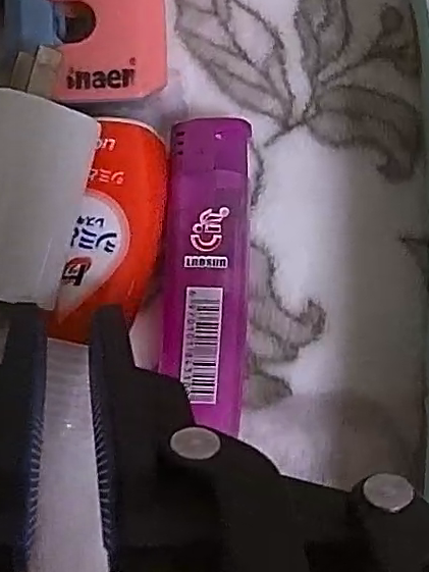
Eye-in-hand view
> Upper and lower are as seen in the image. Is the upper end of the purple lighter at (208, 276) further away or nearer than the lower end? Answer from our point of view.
Further away
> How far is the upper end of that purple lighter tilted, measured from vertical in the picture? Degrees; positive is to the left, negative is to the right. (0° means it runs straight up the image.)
0
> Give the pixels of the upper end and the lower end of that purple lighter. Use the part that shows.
(203, 118) and (206, 435)
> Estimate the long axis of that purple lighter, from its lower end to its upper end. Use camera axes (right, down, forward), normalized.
[-0.02, -0.99, 0.14]
